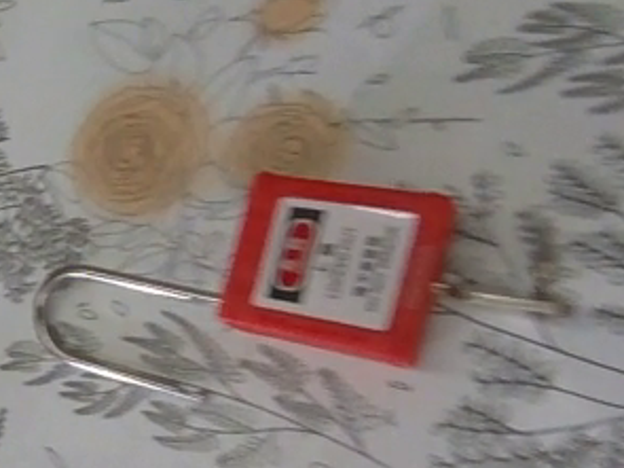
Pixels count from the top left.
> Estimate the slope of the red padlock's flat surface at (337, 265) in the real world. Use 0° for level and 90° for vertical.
1 degree.
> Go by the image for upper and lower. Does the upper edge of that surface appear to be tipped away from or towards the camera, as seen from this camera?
Away.
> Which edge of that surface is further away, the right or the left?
Left.
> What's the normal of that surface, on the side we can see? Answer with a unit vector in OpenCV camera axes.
[-0.19, -0.21, -0.96]
